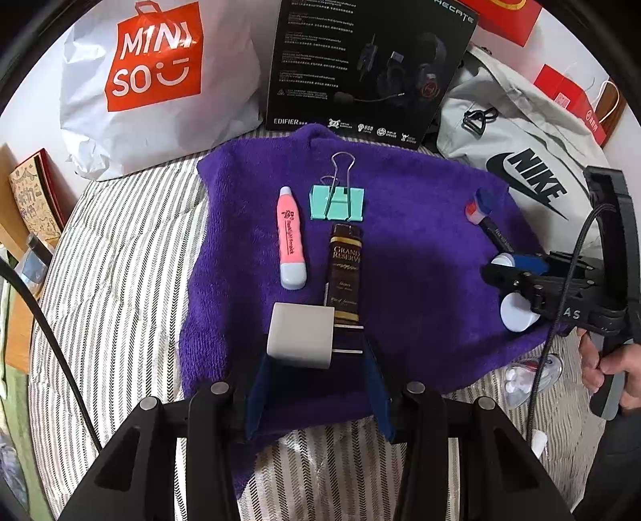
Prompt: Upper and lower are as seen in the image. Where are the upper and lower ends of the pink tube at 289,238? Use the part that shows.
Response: 285,186 and 294,289

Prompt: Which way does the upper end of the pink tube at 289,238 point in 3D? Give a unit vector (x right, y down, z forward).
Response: [-0.14, -0.85, 0.51]

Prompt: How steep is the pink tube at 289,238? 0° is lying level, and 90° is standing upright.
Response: 1 deg

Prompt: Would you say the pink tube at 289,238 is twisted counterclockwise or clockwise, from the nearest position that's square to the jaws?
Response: CCW

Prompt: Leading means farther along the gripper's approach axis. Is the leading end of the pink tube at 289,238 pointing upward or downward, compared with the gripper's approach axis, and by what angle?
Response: up by 47 deg

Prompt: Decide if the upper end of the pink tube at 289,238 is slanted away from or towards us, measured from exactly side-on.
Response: away

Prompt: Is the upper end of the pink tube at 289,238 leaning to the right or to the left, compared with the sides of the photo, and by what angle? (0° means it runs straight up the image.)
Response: left by 5 deg

